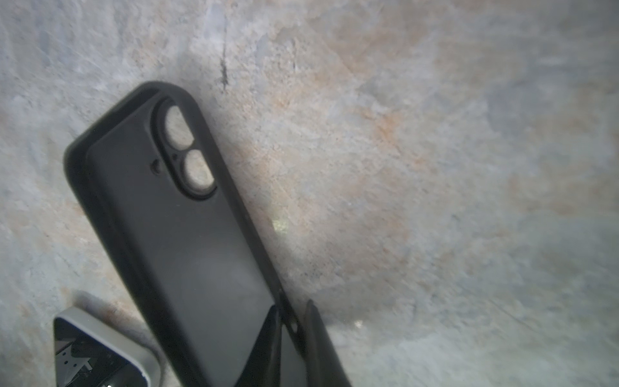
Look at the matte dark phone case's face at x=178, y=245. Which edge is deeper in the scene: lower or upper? Lower.
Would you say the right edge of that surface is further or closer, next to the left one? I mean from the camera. Closer.
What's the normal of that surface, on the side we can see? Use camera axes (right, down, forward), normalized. x=-0.16, y=0.23, z=-0.96
